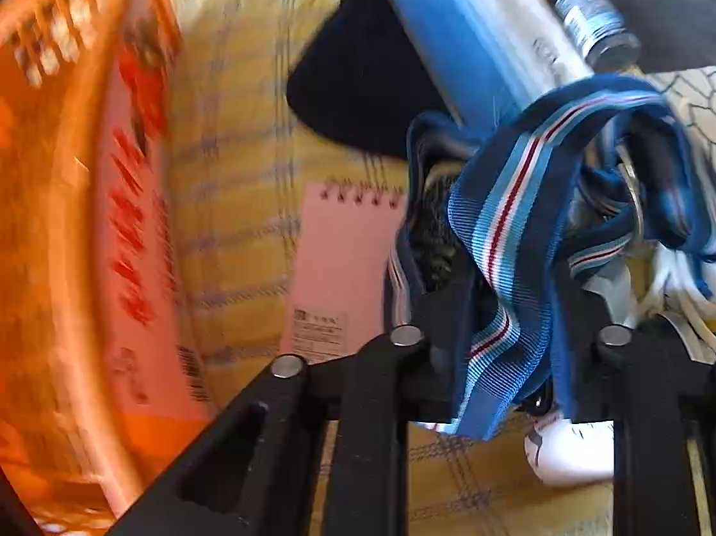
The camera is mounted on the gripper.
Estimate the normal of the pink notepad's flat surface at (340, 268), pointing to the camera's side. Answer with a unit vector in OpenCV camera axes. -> [-0.17, -0.20, -0.97]
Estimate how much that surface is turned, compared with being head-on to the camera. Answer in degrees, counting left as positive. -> 12
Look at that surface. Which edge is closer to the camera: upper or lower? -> Lower
